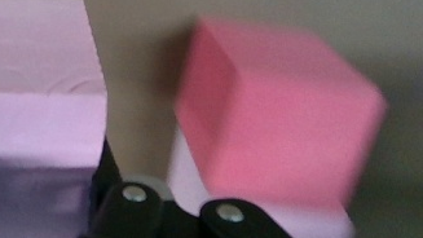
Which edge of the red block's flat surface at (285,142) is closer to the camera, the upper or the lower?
the upper edge

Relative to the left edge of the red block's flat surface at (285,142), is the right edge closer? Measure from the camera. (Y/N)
N

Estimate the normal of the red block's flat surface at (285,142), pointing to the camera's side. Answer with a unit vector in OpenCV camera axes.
(0.25, 0.51, -0.82)

